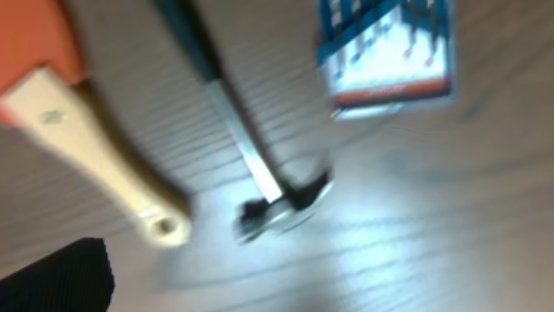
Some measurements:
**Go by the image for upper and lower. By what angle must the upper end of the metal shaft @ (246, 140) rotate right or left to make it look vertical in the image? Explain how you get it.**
Ends: upper (214, 80); lower (277, 199)
Result: turn it right by 28 degrees

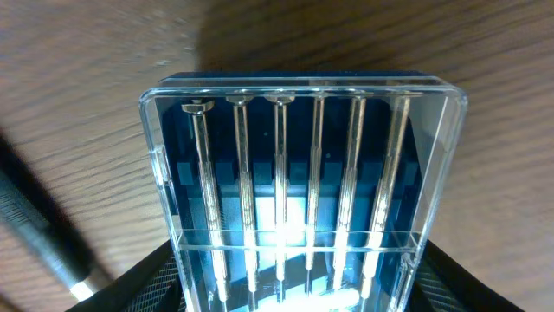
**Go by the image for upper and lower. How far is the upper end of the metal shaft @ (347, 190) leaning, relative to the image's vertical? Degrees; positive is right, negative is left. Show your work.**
Ends: upper (359, 97); lower (335, 289)
Result: 7

